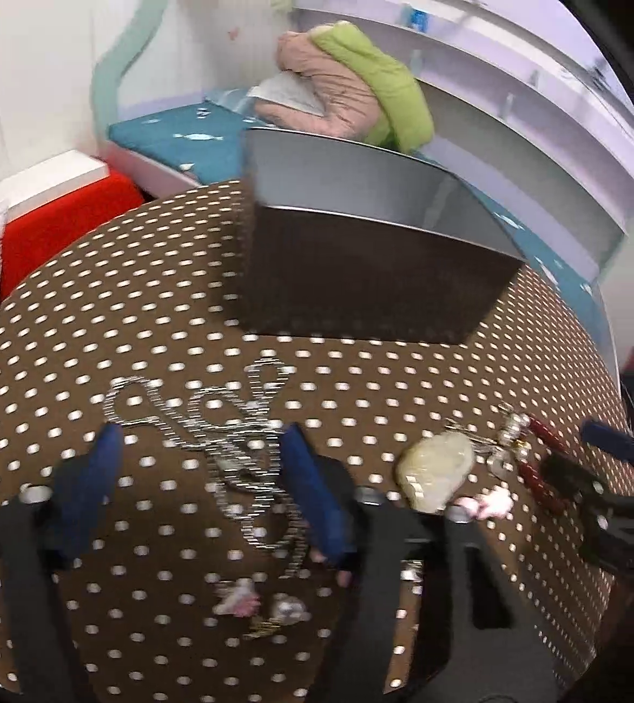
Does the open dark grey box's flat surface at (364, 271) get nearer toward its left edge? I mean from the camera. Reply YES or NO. YES
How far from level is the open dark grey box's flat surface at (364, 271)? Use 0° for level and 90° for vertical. 90 degrees.
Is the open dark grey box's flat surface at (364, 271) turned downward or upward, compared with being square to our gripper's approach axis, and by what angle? 39 degrees downward.
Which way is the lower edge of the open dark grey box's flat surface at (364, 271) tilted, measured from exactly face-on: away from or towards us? Away from us.
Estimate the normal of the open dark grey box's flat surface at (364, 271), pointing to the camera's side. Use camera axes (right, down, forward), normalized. x=0.15, y=0.82, z=-0.56
